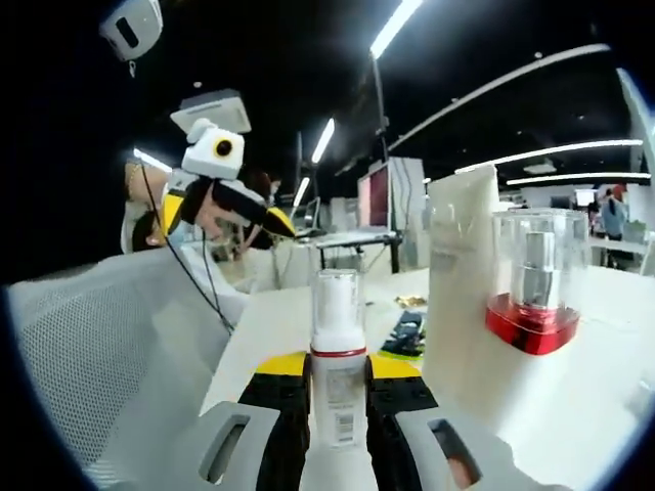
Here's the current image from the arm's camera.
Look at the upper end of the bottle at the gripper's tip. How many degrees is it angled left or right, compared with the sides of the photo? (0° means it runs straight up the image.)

2° left.

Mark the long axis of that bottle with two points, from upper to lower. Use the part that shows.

x=335, y=270 and x=342, y=447

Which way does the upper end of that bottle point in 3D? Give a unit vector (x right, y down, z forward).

(-0.03, -1.00, 0.06)

